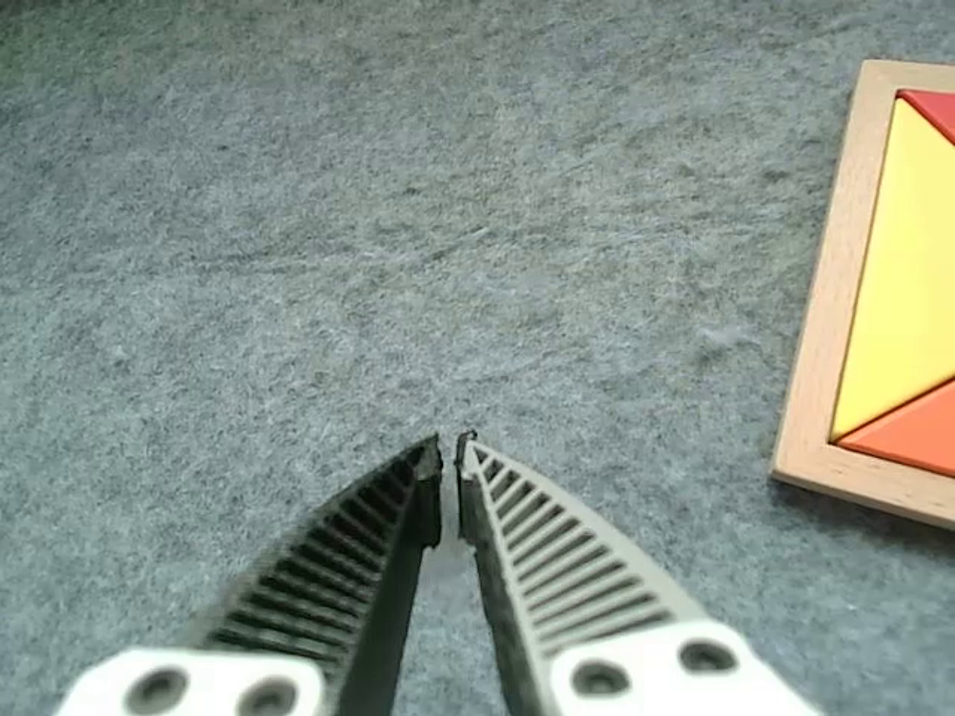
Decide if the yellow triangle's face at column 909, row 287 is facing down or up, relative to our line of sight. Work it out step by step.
Normal (right, down, forward): x=-0.26, y=-0.37, z=-0.89
Result: up
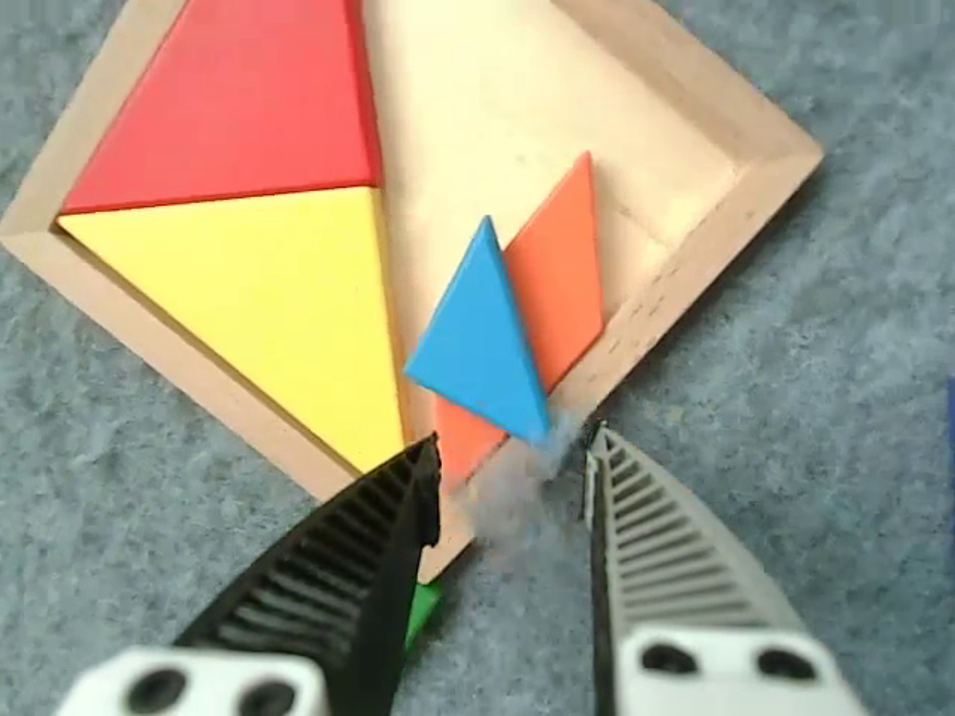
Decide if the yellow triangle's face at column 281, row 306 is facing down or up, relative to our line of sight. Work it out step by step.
Normal (right, down, forward): x=-0.12, y=0.21, z=-0.97
Result: down
